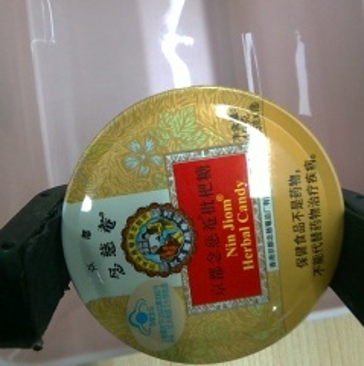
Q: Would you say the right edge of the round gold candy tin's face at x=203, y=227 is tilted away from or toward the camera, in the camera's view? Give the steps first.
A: Normal (right, down, forward): [0.08, 0.11, -0.99]
Result: away from the camera
